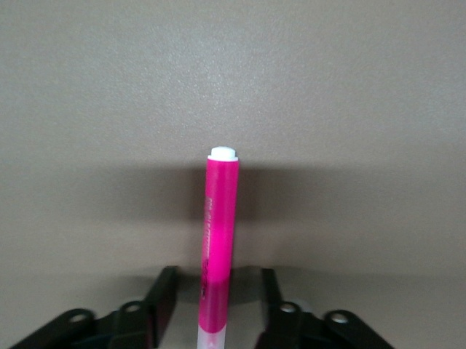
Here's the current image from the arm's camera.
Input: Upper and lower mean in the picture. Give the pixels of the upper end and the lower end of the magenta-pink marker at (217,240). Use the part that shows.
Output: (223,147) and (210,348)
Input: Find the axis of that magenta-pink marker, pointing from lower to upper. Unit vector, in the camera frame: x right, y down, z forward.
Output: [0.07, -0.97, -0.22]
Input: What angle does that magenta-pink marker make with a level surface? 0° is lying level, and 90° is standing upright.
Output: 4°.
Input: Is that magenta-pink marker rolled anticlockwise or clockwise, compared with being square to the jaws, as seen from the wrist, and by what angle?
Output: 5° clockwise.
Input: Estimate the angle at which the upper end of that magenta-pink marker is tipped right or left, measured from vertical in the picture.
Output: 4° right.
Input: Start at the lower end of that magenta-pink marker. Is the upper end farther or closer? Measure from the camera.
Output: Closer.
